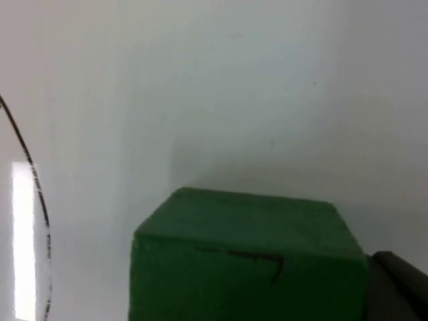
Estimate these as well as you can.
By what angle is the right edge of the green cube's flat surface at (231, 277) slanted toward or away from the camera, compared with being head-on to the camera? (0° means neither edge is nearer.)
toward by 11 deg
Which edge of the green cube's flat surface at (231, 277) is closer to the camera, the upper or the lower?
upper
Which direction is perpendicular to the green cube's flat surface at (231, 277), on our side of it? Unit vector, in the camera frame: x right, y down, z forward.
[-0.22, 0.13, -0.97]
